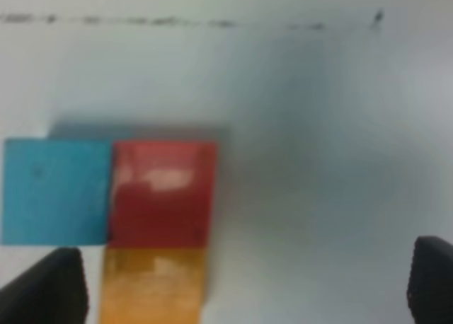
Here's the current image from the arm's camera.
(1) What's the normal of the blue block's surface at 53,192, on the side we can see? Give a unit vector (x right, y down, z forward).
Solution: [0.12, 0.02, -0.99]
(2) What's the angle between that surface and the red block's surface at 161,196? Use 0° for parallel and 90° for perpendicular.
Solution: 2 degrees
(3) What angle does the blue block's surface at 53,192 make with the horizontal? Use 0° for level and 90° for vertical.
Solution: 6 degrees
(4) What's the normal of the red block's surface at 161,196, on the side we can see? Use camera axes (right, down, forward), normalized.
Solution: [0.08, 0.04, -1.00]
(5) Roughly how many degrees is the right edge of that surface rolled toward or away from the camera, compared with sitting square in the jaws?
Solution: 3 degrees away
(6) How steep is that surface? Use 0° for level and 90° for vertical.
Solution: 4 degrees
